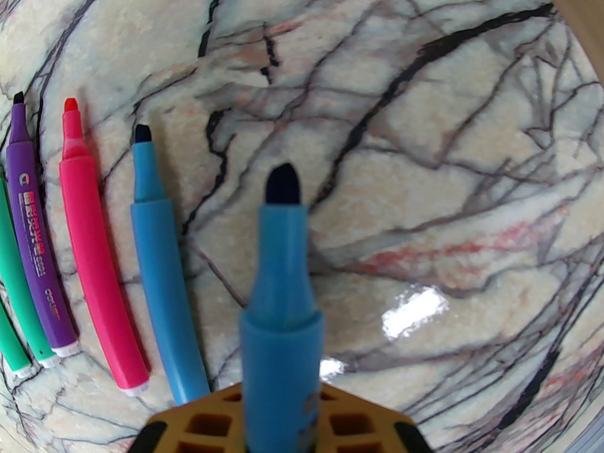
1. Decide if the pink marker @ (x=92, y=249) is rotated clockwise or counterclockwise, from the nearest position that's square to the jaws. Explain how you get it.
Ends: upper (x=72, y=97); lower (x=141, y=394)
Axis, lower to upper (right, down, forward): [-0.17, -0.97, -0.14]
Fingers: [-0.05, -0.51, 0.86]
Result: Counterclockwise
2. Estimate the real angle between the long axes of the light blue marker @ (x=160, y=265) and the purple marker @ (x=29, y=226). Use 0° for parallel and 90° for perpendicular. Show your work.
Ends: upper (x=143, y=124); lower (x=195, y=401)
Axis, lower to upper (right, down, forward): [-0.12, -0.98, -0.13]
Other ends: upper (x=18, y=92); lower (x=70, y=354)
Other axis, lower to upper: [-0.19, -0.97, -0.15]
Result: 4 degrees
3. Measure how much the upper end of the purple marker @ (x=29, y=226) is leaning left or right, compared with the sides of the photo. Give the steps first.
Ends: upper (x=18, y=92); lower (x=70, y=354)
Result: Left by 11 degrees
